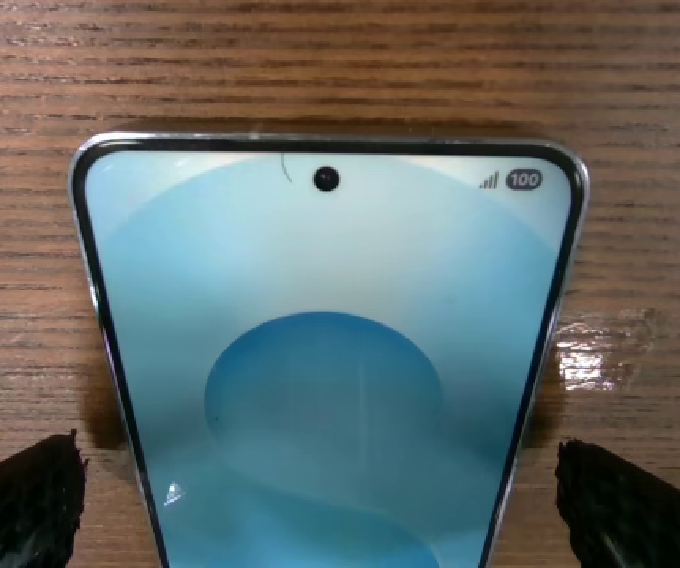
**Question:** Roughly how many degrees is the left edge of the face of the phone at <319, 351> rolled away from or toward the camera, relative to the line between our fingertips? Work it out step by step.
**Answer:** Normal (right, down, forward): [0.02, 0.45, -0.89]
Line between the fingertips: [1.00, 0.01, 0.02]
Result: toward by 1°

